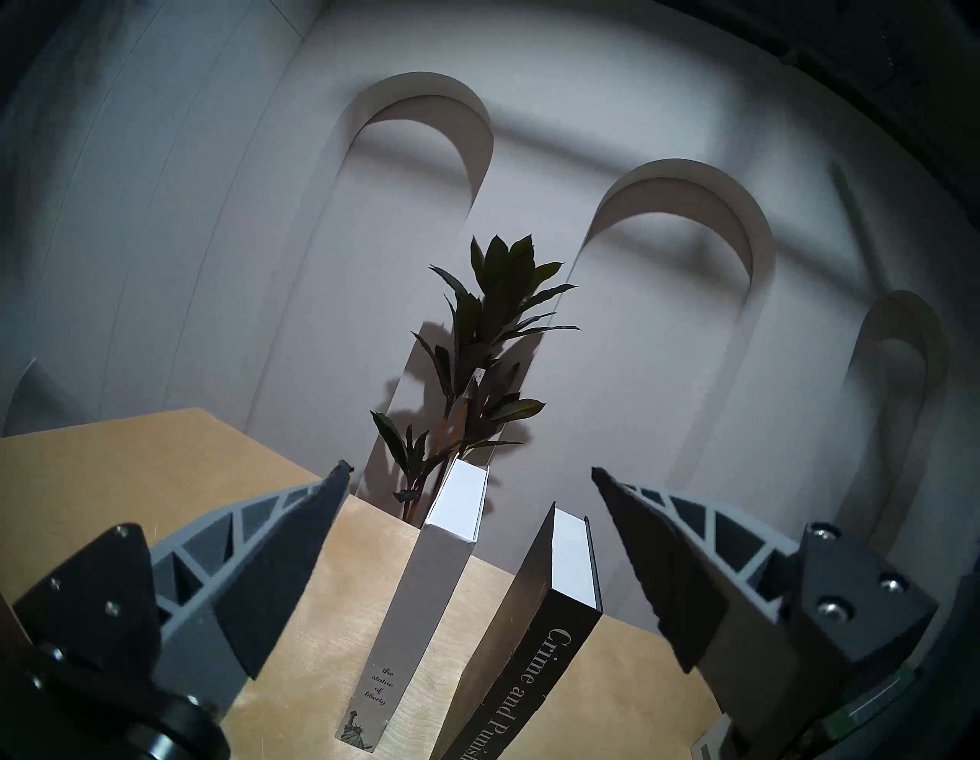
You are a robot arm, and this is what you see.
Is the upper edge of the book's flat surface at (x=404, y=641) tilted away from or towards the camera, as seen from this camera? towards
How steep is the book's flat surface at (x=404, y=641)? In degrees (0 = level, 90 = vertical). 89 deg
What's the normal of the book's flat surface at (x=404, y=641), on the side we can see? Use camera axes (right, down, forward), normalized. (-0.05, 0.11, -0.99)
